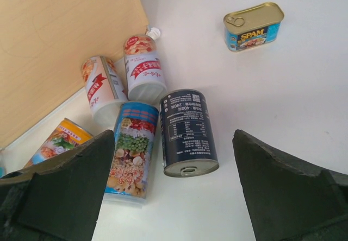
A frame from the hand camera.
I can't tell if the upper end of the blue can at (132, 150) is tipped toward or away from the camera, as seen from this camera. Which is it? Away from the camera.
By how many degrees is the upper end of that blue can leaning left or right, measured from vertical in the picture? 5° right.
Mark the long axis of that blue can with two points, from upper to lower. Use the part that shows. (137, 102) and (128, 202)
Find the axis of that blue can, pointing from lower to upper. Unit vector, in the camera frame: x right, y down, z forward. x=-0.01, y=-0.90, z=0.43
